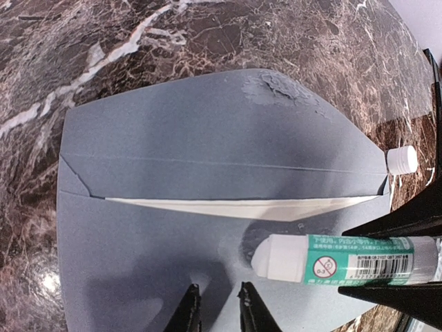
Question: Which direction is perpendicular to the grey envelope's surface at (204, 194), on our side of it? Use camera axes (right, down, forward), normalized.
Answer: (0.38, -0.14, -0.91)

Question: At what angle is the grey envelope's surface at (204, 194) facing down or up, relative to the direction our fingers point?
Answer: Up by 32 deg.

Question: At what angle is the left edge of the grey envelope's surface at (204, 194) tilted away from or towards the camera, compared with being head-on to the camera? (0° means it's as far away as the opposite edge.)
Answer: Towards by 18 deg.

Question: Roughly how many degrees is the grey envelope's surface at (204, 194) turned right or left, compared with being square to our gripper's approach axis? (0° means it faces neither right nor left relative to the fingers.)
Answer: Right by 25 deg.

